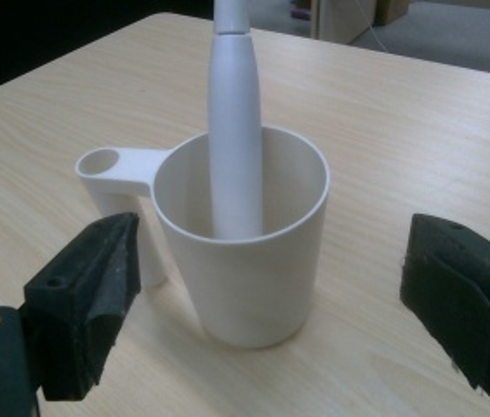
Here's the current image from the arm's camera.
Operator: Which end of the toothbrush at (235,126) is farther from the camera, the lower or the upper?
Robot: The lower end
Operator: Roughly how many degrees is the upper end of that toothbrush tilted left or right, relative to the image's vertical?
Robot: Left by 1°
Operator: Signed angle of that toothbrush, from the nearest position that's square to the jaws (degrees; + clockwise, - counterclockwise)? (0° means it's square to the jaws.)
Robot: -2
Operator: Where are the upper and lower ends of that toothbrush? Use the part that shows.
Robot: (232,0) and (237,239)
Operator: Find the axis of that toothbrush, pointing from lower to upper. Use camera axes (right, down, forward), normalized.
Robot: (-0.01, -0.94, -0.34)
